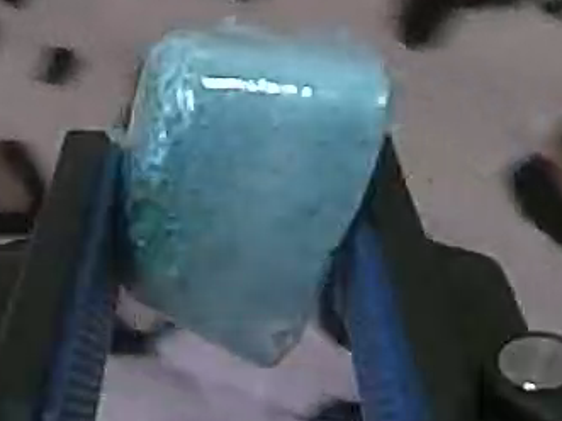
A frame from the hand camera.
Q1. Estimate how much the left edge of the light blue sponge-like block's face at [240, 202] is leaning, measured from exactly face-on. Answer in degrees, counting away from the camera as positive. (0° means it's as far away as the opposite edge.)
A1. 8

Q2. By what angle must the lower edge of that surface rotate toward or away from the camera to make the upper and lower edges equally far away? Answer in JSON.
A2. {"turn": "toward", "degrees": 36}

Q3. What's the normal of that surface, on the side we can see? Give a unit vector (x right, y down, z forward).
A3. x=-0.07, y=0.59, z=-0.81

